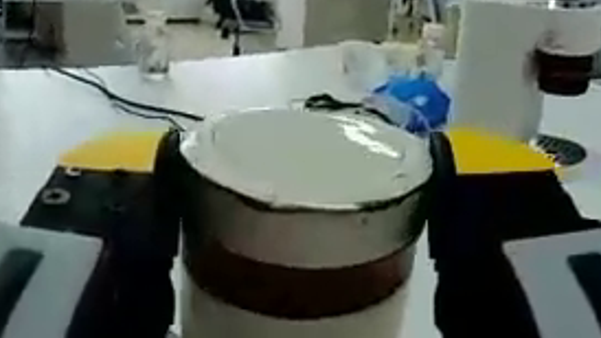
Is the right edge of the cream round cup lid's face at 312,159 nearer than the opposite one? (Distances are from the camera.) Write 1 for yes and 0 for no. 0
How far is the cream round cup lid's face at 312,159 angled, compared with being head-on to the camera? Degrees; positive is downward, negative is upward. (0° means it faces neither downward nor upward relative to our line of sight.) -56
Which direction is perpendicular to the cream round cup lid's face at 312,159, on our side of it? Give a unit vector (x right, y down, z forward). (0.08, -0.81, -0.57)
